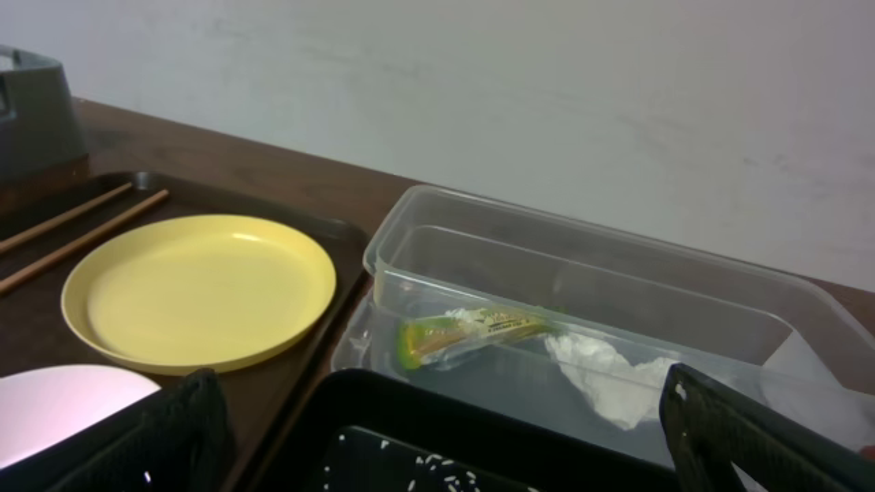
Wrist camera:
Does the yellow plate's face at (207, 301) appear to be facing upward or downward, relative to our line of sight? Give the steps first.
Normal (right, down, forward): (0.18, -0.83, -0.53)
Result: up
